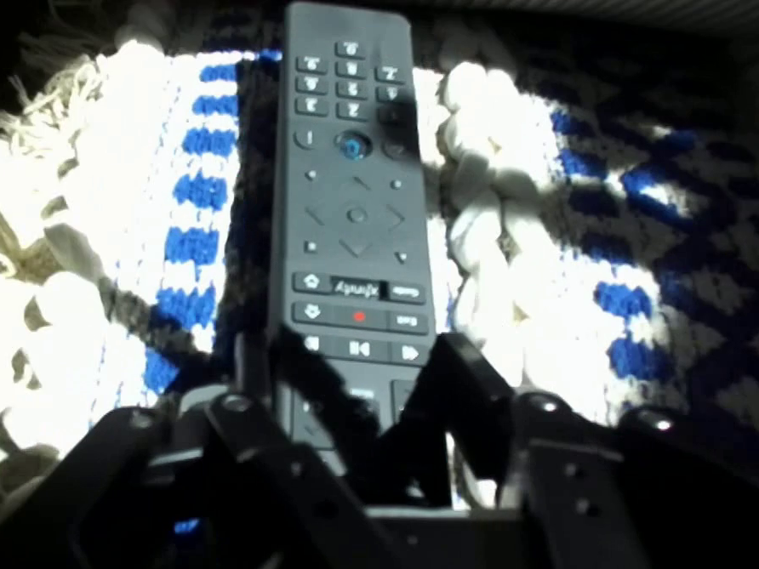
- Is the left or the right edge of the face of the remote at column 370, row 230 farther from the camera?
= Right
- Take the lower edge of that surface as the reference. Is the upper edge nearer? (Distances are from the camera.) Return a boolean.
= False
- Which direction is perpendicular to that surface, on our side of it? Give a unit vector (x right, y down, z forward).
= [0.29, -0.49, -0.82]
